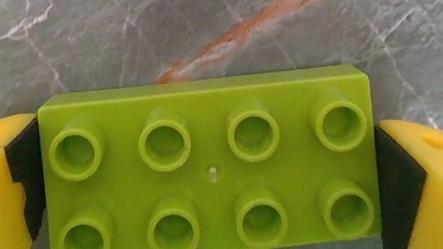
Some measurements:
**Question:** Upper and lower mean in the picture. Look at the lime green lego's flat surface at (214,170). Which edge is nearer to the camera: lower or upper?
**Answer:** Upper

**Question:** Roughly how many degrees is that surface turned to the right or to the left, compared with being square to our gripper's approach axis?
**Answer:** Right by 4°

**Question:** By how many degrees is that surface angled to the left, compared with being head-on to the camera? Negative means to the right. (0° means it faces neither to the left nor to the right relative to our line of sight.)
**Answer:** -3

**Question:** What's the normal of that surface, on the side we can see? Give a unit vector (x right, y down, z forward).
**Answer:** (0.07, 0.27, -0.96)

